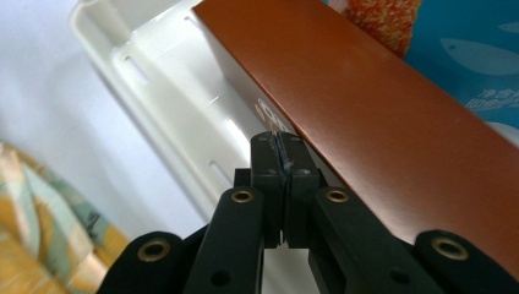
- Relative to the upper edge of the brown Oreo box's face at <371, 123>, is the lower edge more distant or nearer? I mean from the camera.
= Nearer
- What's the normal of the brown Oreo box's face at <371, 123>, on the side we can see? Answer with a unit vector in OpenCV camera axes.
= x=-0.08, y=-0.38, z=-0.92
